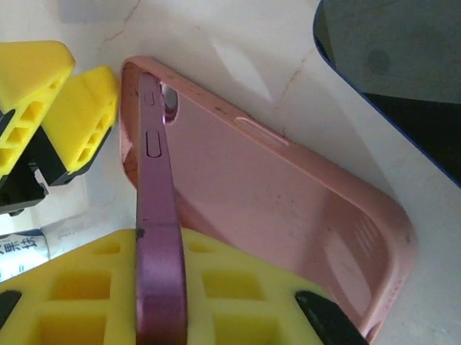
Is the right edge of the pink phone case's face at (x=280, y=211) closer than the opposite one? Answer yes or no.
yes

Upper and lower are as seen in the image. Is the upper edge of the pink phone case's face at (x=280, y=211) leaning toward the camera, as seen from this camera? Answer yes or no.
yes

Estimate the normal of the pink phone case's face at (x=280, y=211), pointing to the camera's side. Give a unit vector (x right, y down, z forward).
[-0.74, 0.25, -0.62]

